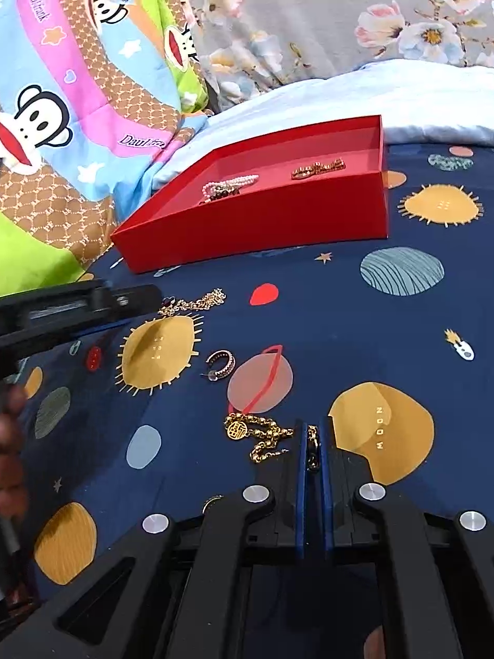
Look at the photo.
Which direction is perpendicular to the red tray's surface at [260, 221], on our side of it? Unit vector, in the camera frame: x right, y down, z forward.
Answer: (-0.29, 0.75, -0.59)
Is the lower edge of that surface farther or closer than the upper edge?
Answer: Farther.
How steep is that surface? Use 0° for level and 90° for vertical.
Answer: 89°.
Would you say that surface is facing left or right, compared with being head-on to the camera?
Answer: Left.
